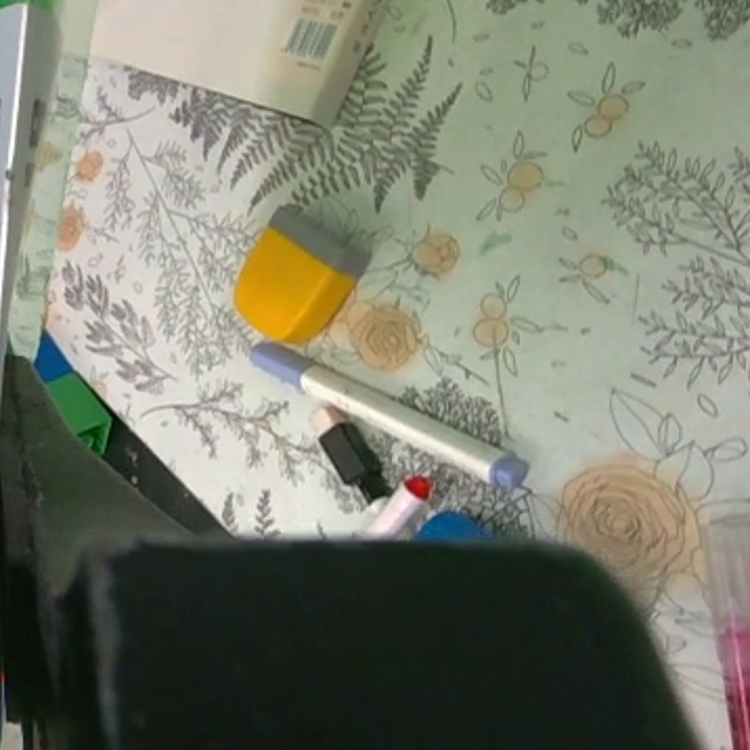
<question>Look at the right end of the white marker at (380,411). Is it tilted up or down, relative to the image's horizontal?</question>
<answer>down</answer>
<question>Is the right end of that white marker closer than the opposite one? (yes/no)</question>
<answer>yes</answer>
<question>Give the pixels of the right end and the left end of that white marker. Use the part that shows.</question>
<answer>(523,482) and (253,347)</answer>
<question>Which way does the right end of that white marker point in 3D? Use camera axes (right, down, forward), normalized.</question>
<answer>(0.79, 0.38, -0.49)</answer>
